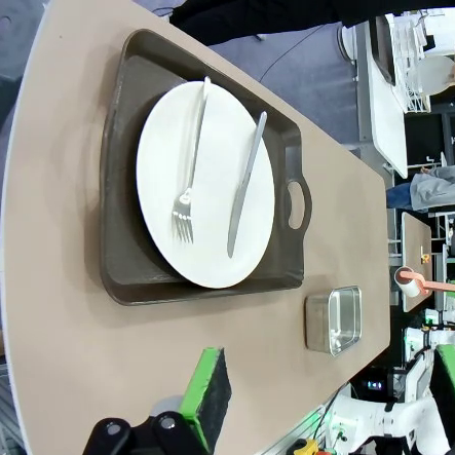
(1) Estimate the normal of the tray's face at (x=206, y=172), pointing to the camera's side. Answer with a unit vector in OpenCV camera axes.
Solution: x=0.81, y=-0.05, z=-0.59
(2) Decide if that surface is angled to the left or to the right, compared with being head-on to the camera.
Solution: right
